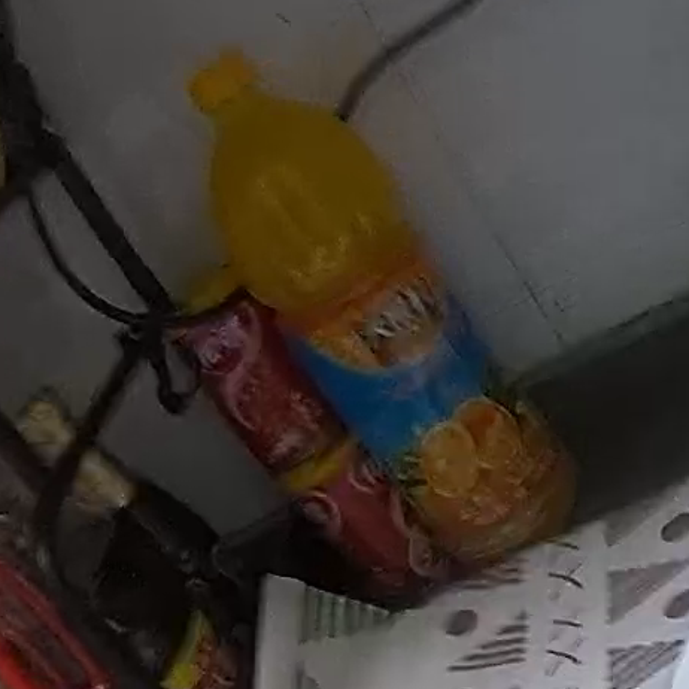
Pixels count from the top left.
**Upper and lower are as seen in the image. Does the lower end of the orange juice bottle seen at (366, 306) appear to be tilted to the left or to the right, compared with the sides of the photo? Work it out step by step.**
Ends: lower (538, 543); upper (213, 60)
Result: To the right.

